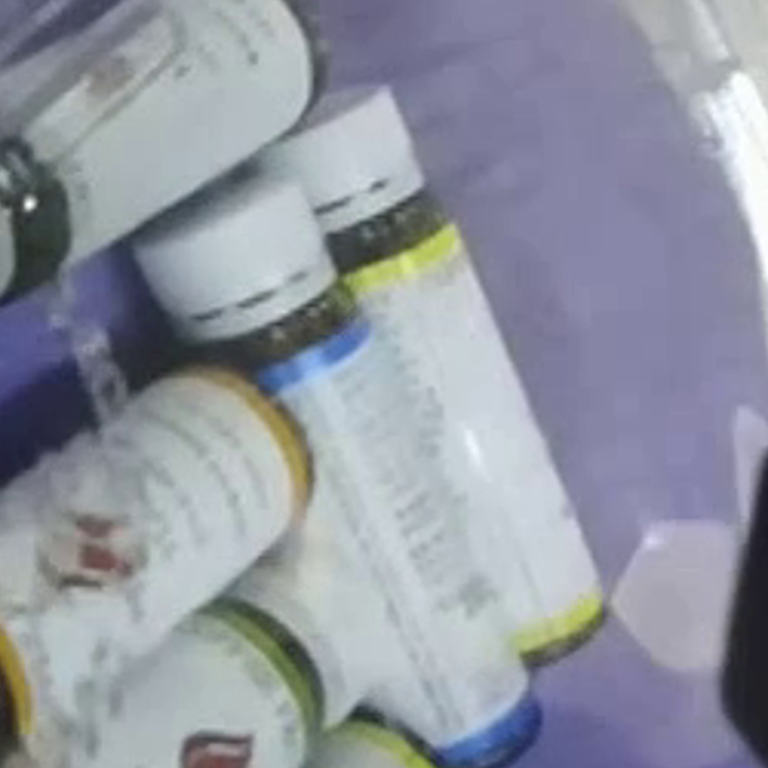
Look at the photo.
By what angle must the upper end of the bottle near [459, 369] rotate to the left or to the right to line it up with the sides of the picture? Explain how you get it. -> Ends: upper [334, 105]; lower [589, 645]
Result: Turn it right by 25°
